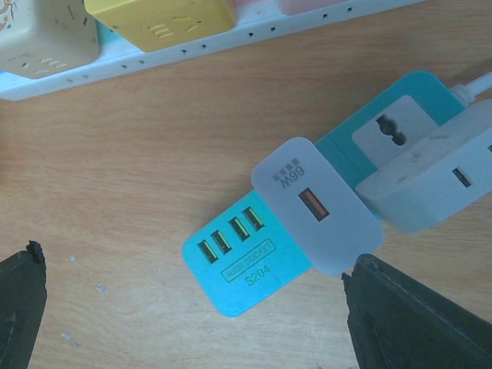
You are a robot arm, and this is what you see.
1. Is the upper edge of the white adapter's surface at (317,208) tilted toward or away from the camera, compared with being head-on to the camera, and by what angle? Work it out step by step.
Normal (right, down, forward): x=-0.17, y=0.01, z=-0.99
Result: 4 degrees toward
